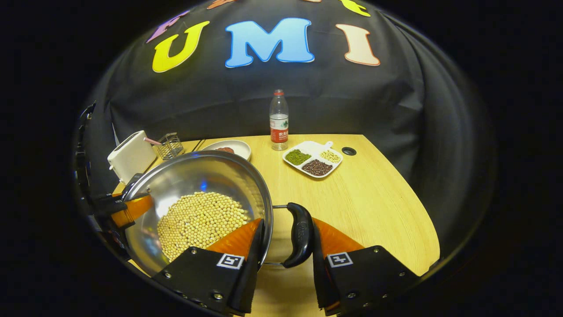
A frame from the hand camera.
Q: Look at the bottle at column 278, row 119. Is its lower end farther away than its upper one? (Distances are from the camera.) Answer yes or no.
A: yes
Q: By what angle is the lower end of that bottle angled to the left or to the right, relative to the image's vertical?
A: 0°
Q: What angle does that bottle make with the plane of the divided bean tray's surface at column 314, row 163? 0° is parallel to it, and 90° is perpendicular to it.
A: 77°
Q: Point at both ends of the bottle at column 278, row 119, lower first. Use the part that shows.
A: column 279, row 150 and column 278, row 89
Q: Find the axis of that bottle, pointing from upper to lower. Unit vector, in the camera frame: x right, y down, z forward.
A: (0.00, 0.90, 0.44)
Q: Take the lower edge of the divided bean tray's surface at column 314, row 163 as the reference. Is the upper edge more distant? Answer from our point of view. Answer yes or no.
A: yes
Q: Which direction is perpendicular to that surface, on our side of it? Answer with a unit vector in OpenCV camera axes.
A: (-0.05, -0.78, -0.63)
